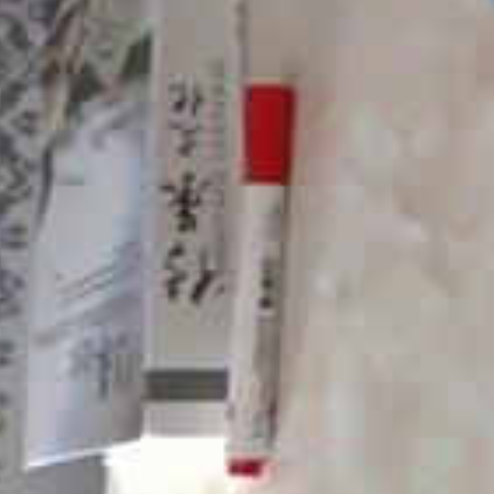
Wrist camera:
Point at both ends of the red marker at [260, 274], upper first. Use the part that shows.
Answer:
[273, 85] and [246, 474]
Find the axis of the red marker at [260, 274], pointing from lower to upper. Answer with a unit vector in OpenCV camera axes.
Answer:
[0.06, -1.00, 0.01]
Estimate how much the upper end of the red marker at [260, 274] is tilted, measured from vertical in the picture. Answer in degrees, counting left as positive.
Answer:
-4
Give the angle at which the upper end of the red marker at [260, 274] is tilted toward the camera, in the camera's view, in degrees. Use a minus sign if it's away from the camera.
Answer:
0
